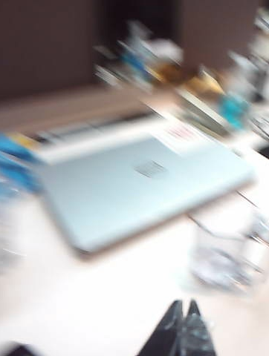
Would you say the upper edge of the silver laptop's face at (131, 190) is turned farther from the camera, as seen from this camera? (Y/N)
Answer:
Y
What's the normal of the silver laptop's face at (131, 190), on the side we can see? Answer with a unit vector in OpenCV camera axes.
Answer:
(-0.05, -0.81, -0.58)
